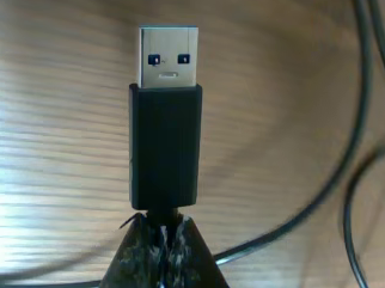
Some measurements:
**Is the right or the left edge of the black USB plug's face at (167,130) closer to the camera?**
the left edge

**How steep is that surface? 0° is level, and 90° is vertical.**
16°

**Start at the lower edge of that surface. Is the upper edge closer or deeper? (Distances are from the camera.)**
closer

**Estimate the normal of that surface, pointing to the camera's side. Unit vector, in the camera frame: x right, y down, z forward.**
(0.30, 0.20, -0.93)

